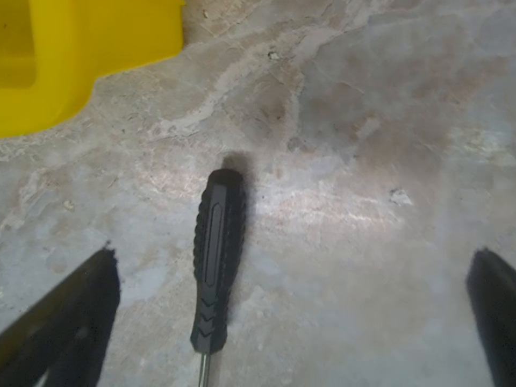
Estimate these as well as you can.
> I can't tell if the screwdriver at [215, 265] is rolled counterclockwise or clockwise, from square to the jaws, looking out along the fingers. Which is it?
clockwise
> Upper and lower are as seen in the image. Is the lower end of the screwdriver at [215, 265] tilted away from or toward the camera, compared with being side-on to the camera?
away
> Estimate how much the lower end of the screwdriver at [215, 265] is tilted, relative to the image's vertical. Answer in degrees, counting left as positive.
6
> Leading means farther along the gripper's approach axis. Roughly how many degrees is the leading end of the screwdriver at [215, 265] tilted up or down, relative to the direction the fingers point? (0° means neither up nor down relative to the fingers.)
73 degrees up
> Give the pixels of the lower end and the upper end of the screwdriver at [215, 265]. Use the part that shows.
[201, 386] and [226, 168]
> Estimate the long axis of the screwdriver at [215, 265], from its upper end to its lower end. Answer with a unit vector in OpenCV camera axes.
x=-0.11, y=0.87, z=0.48
